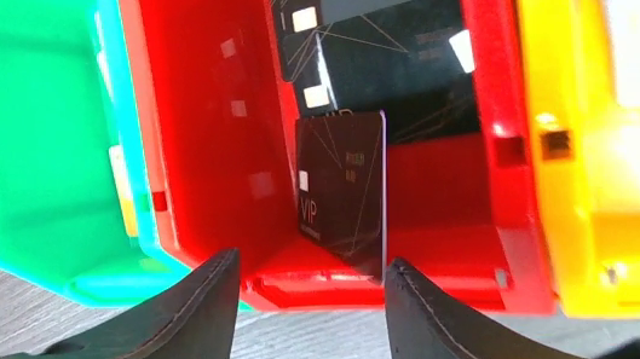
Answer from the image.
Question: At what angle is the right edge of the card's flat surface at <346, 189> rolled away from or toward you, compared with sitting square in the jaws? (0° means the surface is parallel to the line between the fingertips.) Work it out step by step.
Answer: Normal (right, down, forward): x=-0.84, y=-0.04, z=-0.54
Line between the fingertips: x=1.00, y=0.01, z=0.00
Result: 57 deg toward me

